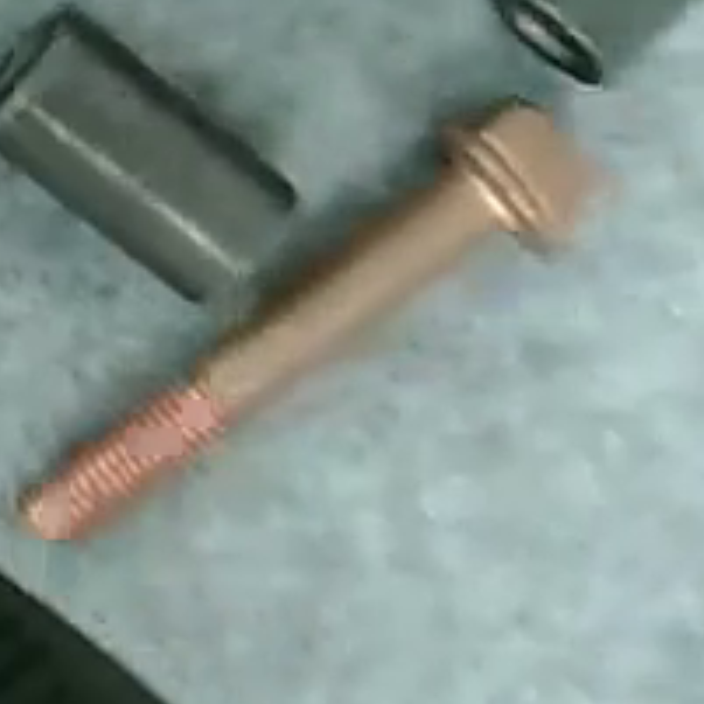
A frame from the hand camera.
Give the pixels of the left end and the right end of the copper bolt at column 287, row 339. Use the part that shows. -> column 31, row 529 and column 564, row 134
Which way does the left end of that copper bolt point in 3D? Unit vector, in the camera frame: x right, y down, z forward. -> [-0.79, 0.61, 0.03]
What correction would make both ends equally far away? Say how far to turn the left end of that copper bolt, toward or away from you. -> turn it toward me by 3 degrees
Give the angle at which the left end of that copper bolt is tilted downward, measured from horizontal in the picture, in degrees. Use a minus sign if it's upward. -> 37
